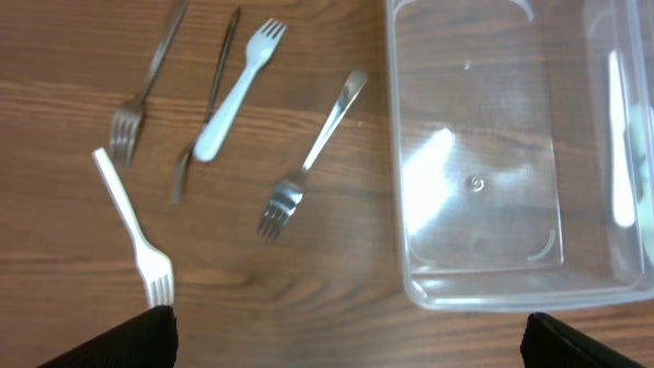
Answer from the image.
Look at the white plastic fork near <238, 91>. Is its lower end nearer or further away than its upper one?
Nearer
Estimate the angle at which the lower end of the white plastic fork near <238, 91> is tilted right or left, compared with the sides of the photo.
Left by 28°
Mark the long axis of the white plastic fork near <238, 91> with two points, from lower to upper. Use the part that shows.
<200, 161> and <277, 19>
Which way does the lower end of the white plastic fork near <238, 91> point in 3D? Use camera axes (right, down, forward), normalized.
[-0.44, 0.89, -0.10]
